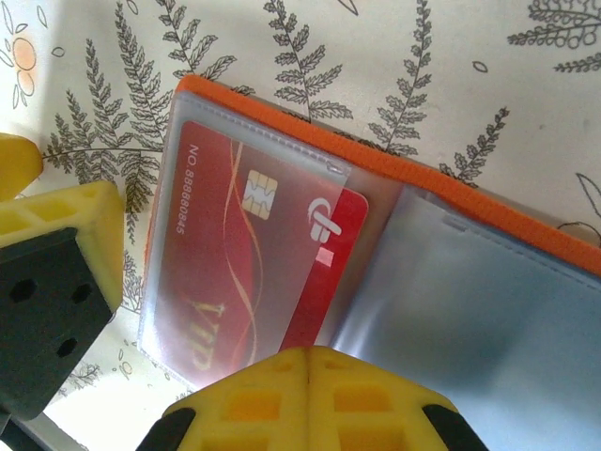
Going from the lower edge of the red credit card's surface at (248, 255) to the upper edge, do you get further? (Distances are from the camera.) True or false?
false
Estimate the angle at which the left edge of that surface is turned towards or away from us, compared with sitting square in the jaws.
26 deg away
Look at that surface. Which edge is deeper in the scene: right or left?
left
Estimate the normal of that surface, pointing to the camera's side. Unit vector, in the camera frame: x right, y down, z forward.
(-0.44, 0.26, -0.86)
